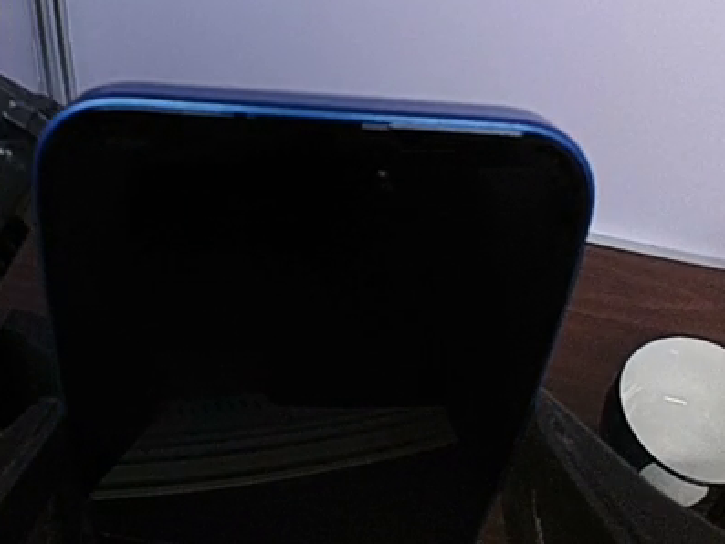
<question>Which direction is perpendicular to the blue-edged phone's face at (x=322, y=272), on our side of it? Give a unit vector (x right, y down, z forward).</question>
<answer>[0.12, 0.50, -0.86]</answer>
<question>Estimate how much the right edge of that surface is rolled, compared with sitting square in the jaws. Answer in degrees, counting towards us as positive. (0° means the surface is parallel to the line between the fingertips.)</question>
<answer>0</answer>
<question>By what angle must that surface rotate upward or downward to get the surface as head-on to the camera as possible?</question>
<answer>turn it 30° up</answer>
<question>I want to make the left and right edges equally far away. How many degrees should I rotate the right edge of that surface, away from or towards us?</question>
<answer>turn it 4° towards us</answer>
